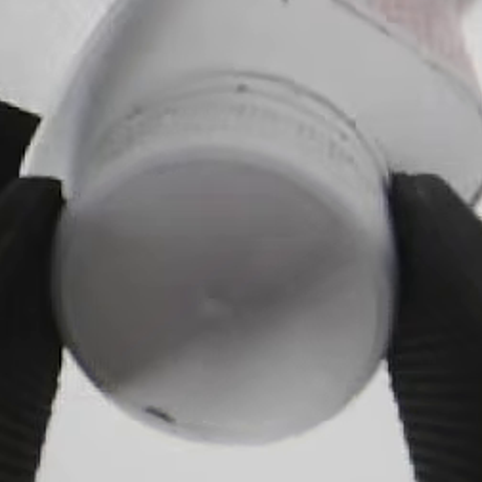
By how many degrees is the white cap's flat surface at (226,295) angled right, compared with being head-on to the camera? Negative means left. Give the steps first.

Normal (right, down, forward): x=-0.07, y=0.49, z=-0.87
Result: -6

